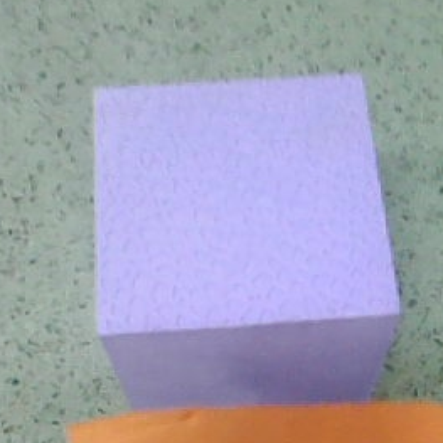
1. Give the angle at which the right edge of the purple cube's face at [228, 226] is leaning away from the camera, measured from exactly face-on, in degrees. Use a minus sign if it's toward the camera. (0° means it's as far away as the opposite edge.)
-4
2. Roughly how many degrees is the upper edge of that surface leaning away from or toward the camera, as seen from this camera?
Away from the camera by 33 degrees
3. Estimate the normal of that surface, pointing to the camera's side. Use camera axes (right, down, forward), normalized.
(-0.06, -0.54, -0.84)
